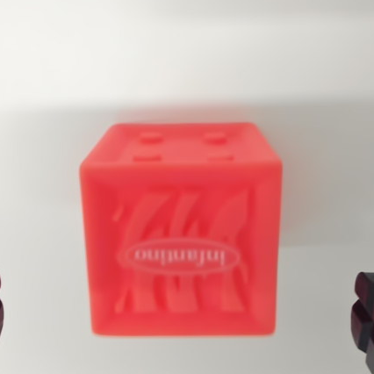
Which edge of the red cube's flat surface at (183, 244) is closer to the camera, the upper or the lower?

upper

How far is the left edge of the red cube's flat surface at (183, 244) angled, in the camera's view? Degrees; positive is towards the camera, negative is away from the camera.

0

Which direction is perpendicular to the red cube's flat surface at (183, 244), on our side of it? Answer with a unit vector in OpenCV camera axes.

(0.01, 0.30, -0.95)

